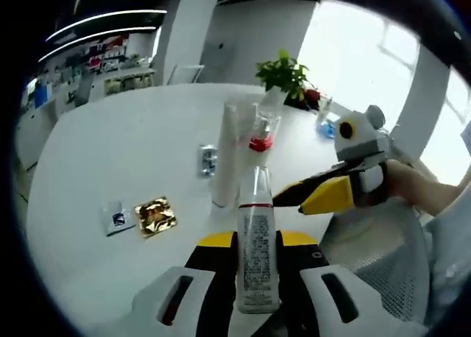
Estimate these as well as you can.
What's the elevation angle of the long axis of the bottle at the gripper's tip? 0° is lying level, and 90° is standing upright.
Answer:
11 degrees.
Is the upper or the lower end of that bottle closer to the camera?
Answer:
Lower.
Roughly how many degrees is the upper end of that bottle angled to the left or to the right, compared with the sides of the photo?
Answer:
1 degree left.
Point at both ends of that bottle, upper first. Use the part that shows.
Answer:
column 253, row 166 and column 257, row 313
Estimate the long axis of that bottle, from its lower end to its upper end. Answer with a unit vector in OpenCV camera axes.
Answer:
(0.05, -0.77, 0.64)
